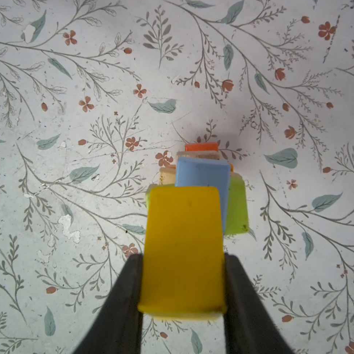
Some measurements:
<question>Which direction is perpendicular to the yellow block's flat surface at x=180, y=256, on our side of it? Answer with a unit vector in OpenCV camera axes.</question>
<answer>(-0.05, -0.51, -0.86)</answer>
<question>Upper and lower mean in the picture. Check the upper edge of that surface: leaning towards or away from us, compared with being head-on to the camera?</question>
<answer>Away from us</answer>
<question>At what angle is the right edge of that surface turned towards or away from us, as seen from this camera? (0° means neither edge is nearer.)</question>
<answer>Towards us by 2 degrees</answer>
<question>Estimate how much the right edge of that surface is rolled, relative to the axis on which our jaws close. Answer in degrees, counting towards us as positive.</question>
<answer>2</answer>
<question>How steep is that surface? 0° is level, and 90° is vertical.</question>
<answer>44 degrees</answer>
